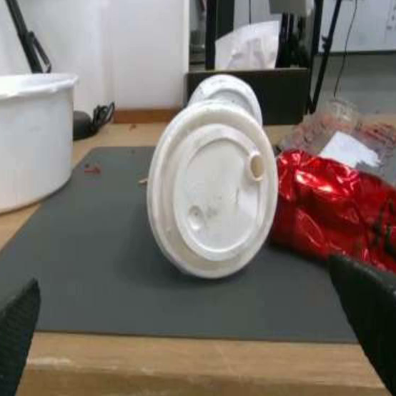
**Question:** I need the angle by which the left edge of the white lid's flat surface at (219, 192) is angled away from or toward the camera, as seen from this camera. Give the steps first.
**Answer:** Normal (right, down, forward): x=0.27, y=0.12, z=-0.95
Result: toward by 19 degrees

